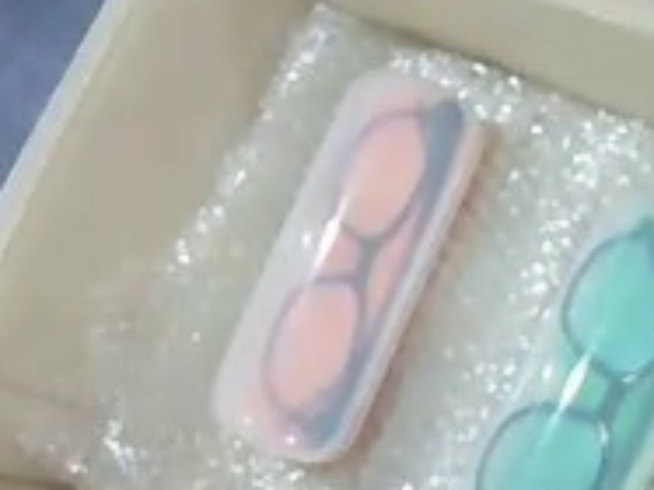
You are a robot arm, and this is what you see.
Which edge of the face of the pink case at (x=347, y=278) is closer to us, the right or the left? right
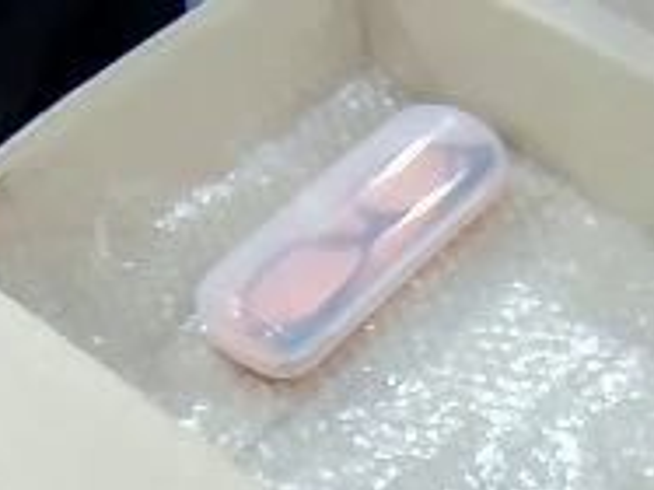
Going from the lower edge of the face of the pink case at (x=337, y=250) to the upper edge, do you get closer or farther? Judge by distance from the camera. farther
